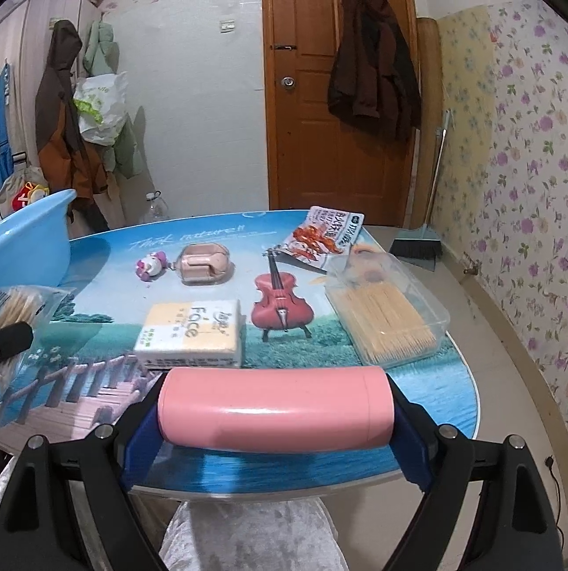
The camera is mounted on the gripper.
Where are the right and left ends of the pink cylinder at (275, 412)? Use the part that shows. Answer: (393, 405) and (157, 404)
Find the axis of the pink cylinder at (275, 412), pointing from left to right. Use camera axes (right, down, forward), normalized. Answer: x=1.00, y=-0.02, z=-0.02
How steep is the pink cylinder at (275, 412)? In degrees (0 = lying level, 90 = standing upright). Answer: 1°
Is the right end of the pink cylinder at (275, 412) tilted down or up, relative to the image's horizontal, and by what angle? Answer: 0°
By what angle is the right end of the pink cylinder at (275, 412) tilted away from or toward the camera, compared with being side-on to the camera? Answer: toward the camera by 4°
